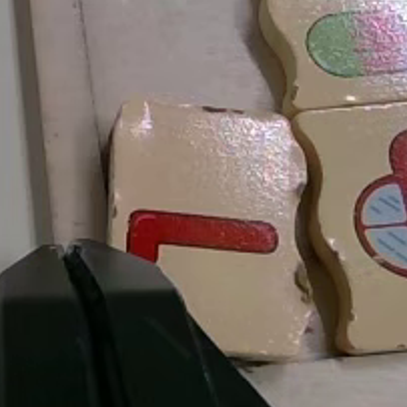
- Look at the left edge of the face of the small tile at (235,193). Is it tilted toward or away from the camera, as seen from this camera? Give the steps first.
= Normal (right, down, forward): x=0.14, y=-0.30, z=-0.94
Result: Toward
